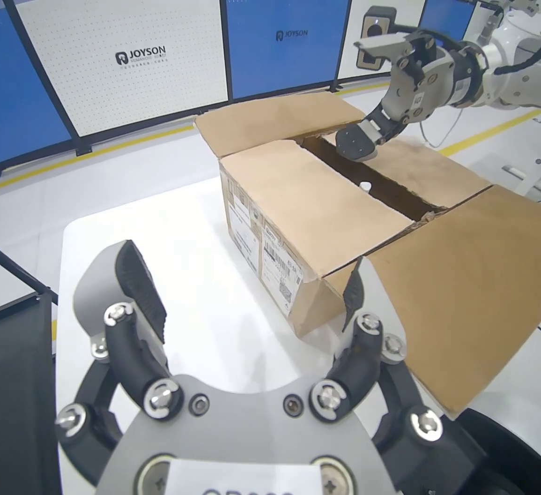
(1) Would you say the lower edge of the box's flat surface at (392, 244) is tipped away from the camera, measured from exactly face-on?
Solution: No.
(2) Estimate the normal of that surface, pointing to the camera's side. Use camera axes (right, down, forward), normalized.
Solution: (0.05, -0.64, -0.76)
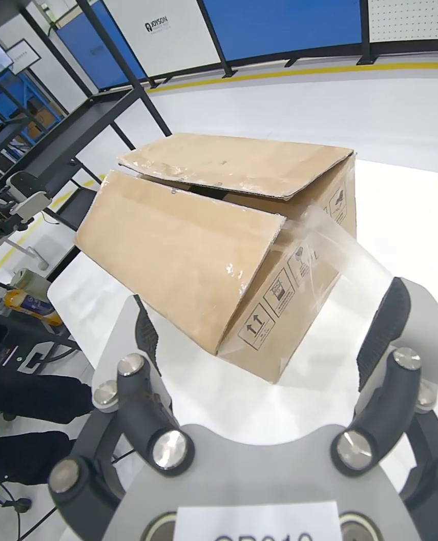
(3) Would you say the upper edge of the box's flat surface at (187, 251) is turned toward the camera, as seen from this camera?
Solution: No.
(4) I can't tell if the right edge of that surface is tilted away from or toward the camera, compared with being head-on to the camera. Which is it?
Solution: Toward the camera.
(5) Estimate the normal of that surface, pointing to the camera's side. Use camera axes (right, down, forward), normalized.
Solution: (-0.60, -0.29, -0.75)
